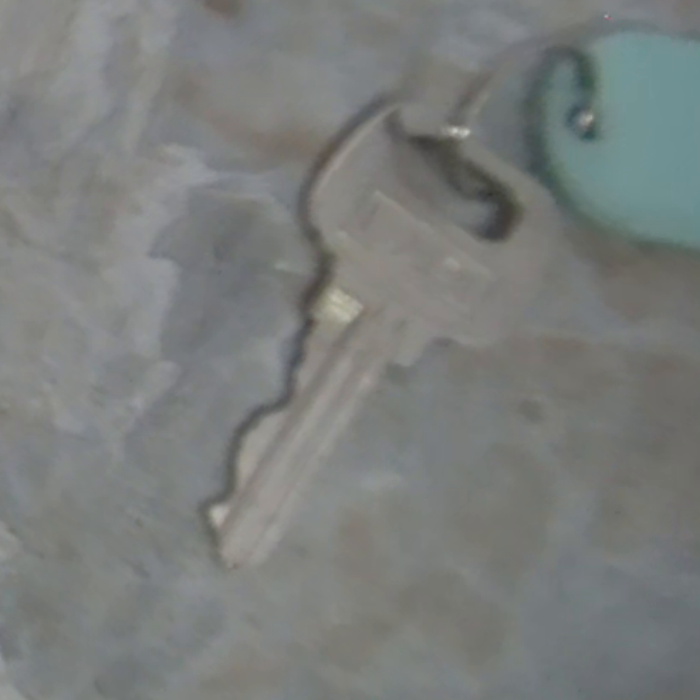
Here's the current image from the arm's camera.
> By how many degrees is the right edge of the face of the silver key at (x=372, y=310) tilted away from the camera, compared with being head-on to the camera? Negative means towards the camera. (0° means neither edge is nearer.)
42
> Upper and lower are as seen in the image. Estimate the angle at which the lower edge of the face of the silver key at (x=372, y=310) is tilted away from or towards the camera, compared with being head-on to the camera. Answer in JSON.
{"direction": "away", "degrees": 4}
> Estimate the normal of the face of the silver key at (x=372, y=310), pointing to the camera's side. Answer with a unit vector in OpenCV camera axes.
[0.66, 0.08, -0.75]
